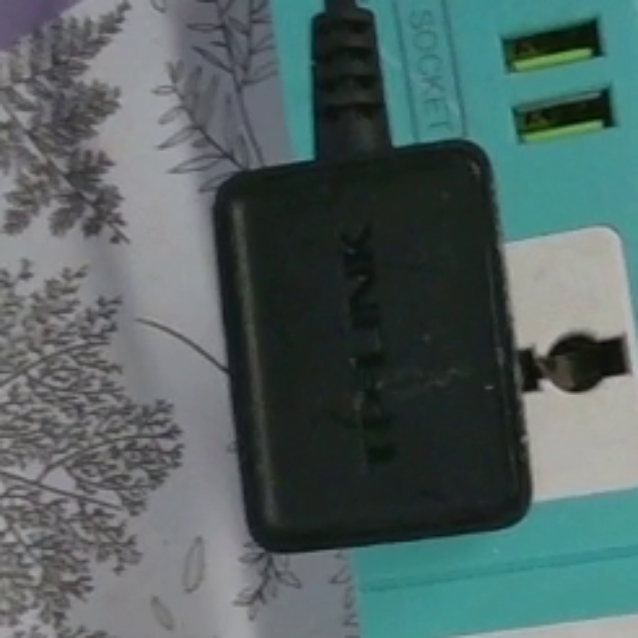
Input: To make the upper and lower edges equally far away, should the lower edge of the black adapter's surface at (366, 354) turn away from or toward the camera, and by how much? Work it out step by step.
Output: Normal (right, down, forward): [-0.16, -0.13, -0.98]
Result: Turn it away from the camera by 6 degrees.
